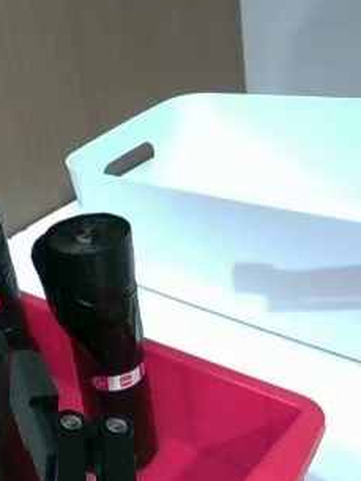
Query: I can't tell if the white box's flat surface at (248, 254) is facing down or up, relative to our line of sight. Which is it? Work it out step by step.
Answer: Normal (right, down, forward): x=-0.57, y=0.53, z=-0.63
Result: Down.
